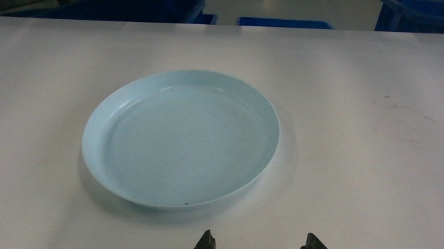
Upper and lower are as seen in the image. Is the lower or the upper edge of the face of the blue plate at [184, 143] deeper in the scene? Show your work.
Normal (right, down, forward): x=-0.01, y=-0.73, z=-0.68
Result: the upper edge

